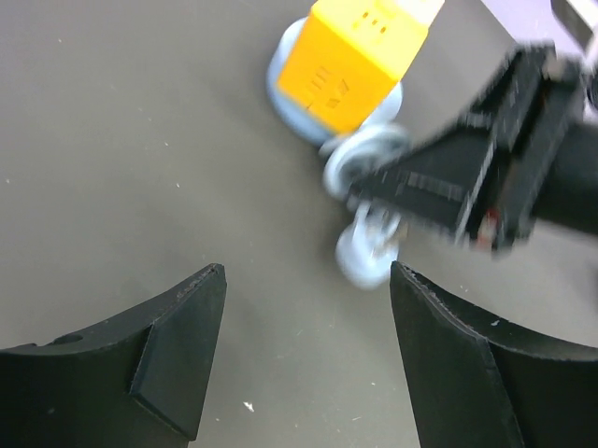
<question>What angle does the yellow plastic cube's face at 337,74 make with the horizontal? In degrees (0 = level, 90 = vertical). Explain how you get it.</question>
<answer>Normal (right, down, forward): x=-0.43, y=0.74, z=-0.52
Up: x=0.39, y=-0.34, z=-0.86
Result: 88 deg.</answer>
